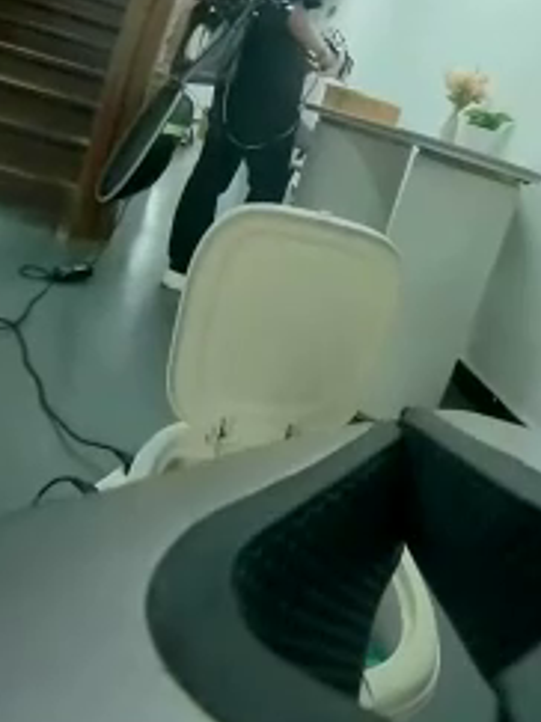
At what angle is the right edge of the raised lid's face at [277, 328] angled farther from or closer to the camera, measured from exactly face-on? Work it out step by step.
Normal (right, down, forward): (0.07, 0.55, -0.83)
Result: 5° farther from the camera
